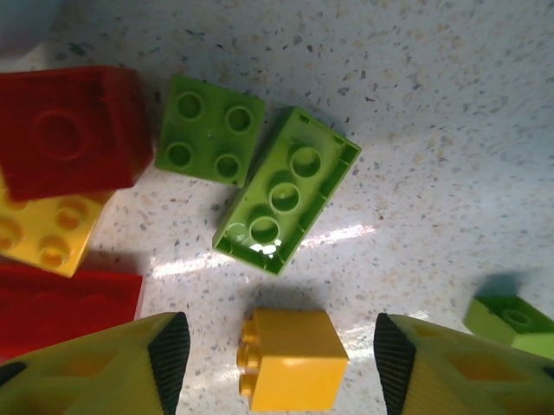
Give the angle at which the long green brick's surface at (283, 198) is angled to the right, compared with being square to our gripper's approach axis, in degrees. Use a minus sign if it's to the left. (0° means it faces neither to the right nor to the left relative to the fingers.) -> 10
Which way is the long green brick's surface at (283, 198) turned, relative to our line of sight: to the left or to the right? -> Right.
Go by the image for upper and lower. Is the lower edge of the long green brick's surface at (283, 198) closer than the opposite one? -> No.
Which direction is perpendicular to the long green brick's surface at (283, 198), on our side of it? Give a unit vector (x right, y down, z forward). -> [0.14, 0.32, -0.94]
